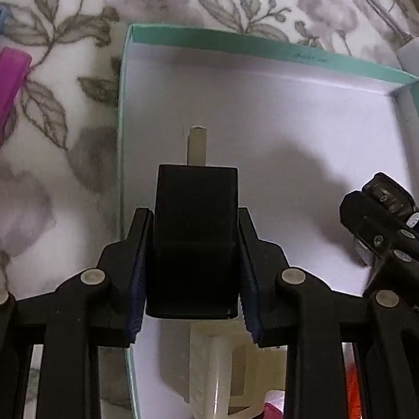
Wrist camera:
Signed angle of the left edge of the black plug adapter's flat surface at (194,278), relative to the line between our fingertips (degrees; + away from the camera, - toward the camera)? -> 0
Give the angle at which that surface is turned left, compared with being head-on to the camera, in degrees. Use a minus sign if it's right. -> -2
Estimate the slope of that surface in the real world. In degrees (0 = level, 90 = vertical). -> 22 deg
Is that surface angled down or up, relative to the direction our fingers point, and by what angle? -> up by 18 deg
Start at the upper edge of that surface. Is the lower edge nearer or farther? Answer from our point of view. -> farther
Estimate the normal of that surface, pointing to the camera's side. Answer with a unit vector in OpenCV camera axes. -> x=0.08, y=0.18, z=-0.98
